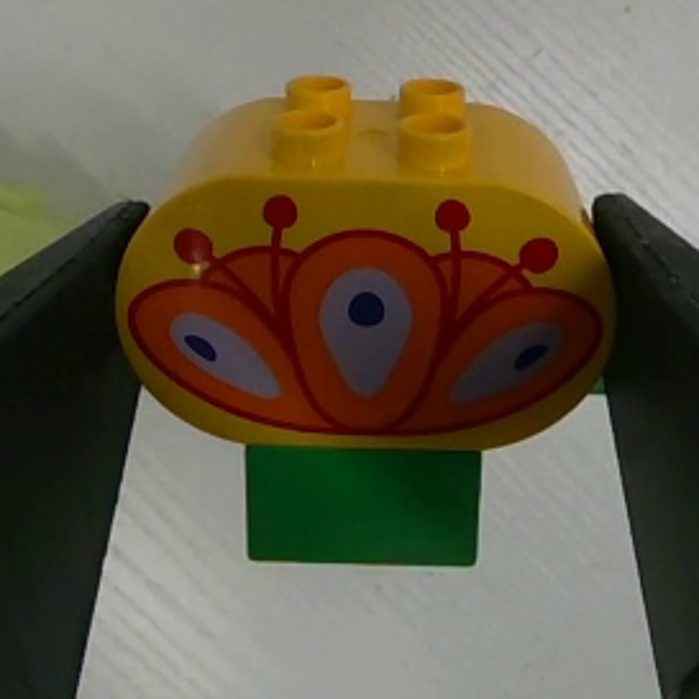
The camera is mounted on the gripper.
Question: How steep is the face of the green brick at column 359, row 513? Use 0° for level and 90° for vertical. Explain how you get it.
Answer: Normal (right, down, forward): [-0.05, 0.52, -0.85]
Up: [0.07, 0.16, -0.99]
Result: 24°.

